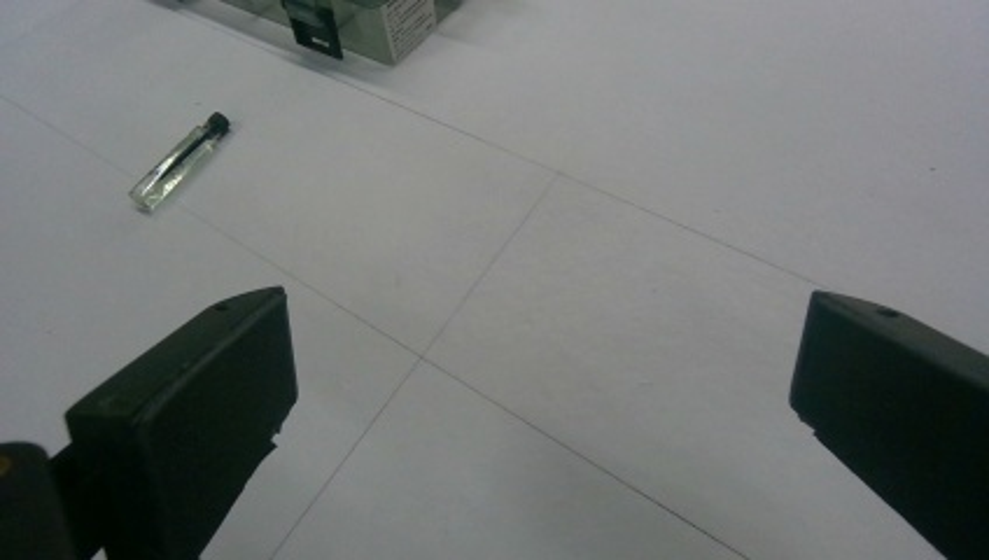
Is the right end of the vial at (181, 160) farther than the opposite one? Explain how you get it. Ends: right (225, 117); left (136, 205)
Axis, left to right (right, down, forward): (0.49, -0.79, 0.37)
Result: Yes
